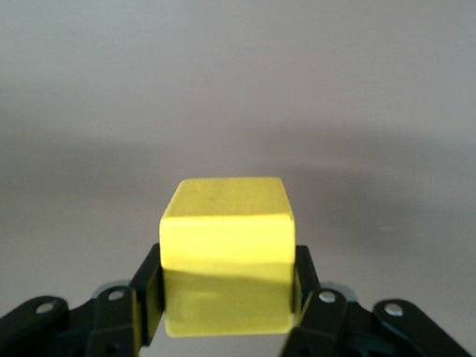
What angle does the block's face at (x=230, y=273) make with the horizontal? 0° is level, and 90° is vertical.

6 degrees

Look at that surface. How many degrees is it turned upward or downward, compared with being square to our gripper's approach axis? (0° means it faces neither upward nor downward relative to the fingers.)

1 degree up

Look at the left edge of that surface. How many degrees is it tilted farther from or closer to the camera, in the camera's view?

2 degrees farther

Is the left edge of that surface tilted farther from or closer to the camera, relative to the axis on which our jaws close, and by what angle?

2 degrees closer

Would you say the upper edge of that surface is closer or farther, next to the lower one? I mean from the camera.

closer

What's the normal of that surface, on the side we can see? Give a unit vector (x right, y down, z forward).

(-0.01, 0.23, -0.97)

